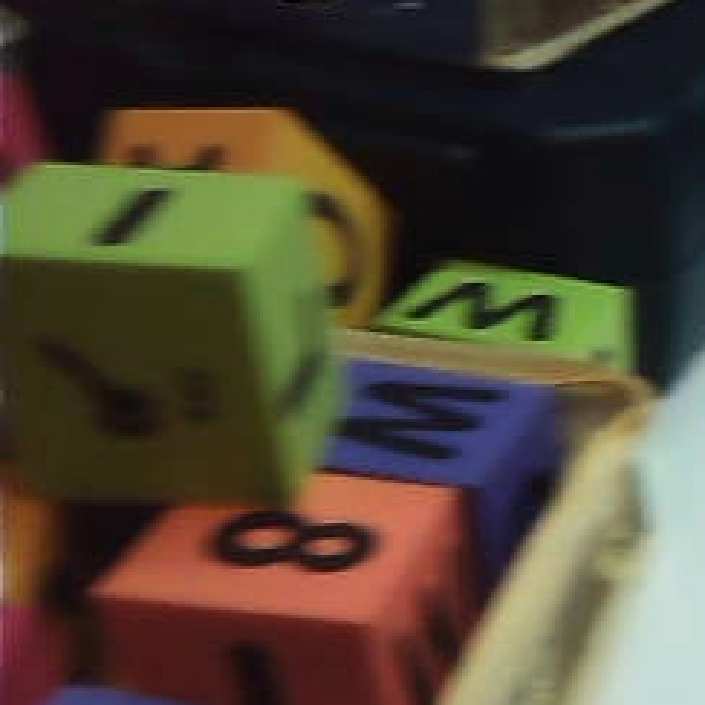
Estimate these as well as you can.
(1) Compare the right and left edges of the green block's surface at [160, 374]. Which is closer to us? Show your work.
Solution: Normal (right, down, forward): [-0.23, 0.43, -0.87]
Result: right
